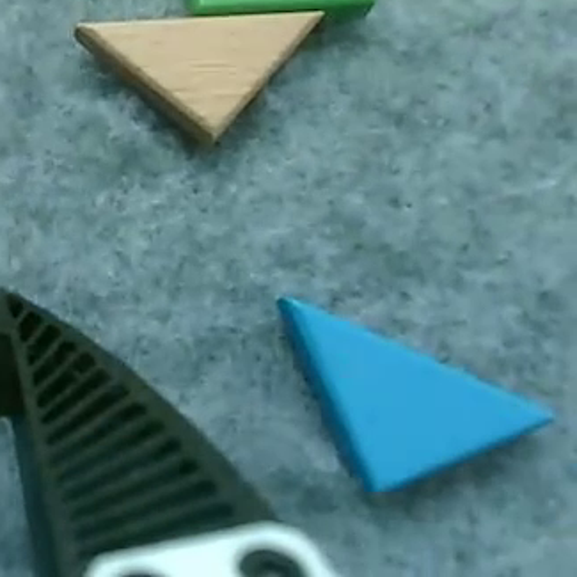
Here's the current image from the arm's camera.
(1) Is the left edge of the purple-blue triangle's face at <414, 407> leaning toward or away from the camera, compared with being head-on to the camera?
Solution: toward the camera
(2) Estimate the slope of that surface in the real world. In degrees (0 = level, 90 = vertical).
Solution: 1°
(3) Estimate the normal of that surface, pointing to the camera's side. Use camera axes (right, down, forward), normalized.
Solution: [0.27, -0.15, -0.95]
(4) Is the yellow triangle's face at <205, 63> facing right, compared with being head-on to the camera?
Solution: yes
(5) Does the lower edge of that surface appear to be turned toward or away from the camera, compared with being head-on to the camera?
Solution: toward the camera
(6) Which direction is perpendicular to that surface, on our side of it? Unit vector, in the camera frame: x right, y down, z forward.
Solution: [0.29, -0.14, -0.95]
